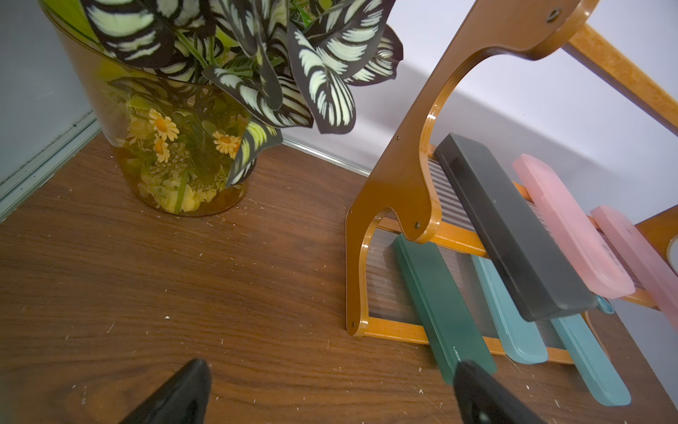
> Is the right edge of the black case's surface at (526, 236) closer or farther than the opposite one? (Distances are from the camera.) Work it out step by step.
Normal (right, down, forward): [0.37, -0.59, -0.71]
Result: farther
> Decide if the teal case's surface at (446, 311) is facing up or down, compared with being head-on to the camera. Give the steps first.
Normal (right, down, forward): [0.38, -0.62, -0.69]
Result: up
